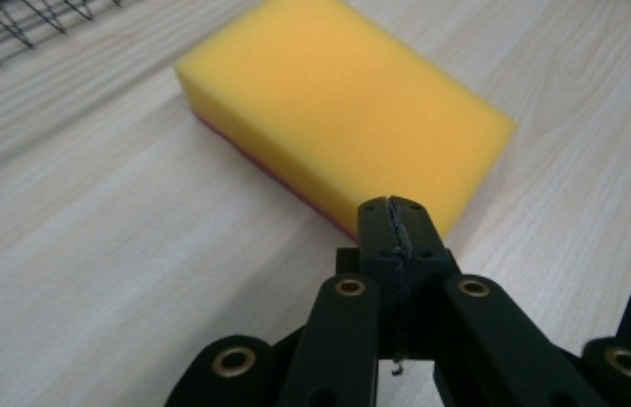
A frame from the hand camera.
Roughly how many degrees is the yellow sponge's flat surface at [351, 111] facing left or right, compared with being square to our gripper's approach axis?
Right by 14 deg.

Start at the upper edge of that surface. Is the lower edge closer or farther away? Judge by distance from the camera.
Closer.

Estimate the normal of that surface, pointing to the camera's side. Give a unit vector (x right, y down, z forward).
x=0.09, y=-0.38, z=-0.92

